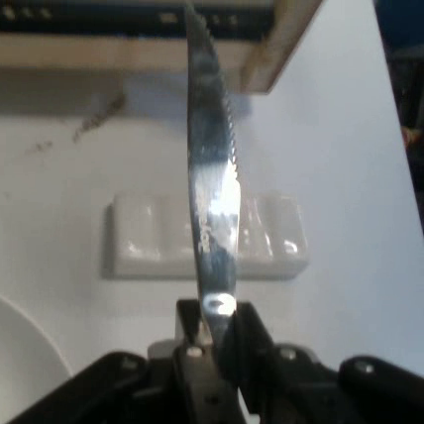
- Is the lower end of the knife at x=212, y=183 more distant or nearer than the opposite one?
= nearer
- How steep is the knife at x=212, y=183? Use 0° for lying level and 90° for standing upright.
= 9 degrees
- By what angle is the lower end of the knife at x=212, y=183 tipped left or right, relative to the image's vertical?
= 3 degrees right
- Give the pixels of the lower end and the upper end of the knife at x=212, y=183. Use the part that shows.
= x=222, y=355 and x=203, y=3
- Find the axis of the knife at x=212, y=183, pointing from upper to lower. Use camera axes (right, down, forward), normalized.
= [0.05, 0.97, -0.24]
